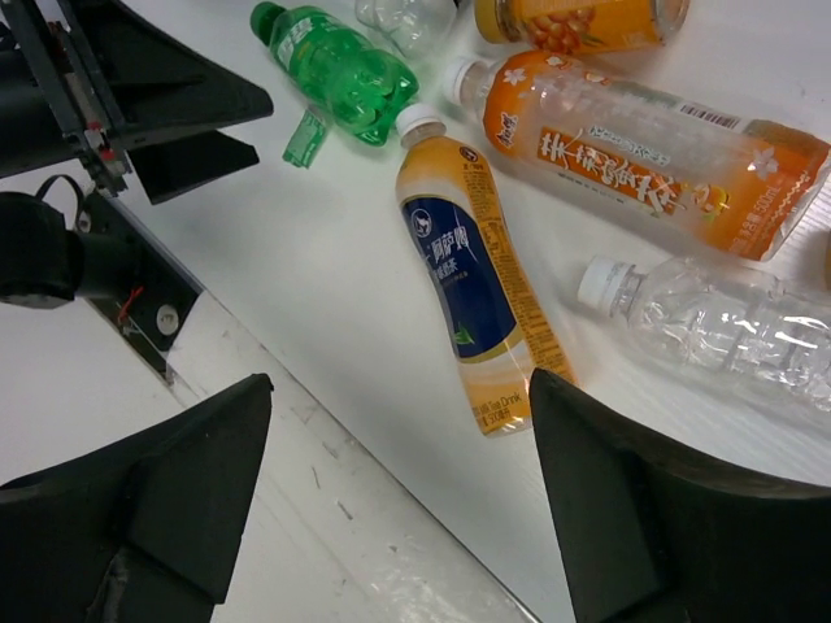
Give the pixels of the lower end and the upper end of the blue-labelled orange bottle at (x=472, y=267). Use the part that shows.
(x=532, y=426) and (x=410, y=104)
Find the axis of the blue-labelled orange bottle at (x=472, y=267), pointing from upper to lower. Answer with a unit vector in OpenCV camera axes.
[0.32, 0.93, -0.20]
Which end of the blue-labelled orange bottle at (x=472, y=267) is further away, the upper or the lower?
Upper.
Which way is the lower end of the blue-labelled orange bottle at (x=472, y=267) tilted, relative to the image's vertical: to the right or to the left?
Right.
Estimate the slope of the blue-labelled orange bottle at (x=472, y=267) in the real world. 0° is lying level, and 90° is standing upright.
1°.
